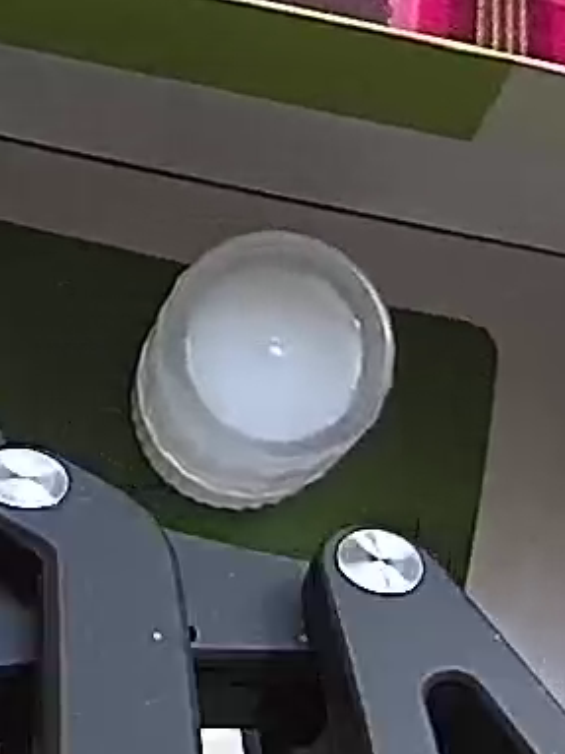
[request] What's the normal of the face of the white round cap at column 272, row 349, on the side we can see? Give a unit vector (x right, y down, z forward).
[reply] (0.27, -0.32, -0.91)
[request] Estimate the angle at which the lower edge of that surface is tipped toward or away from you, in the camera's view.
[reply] toward me by 20 deg
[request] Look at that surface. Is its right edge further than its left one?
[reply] yes
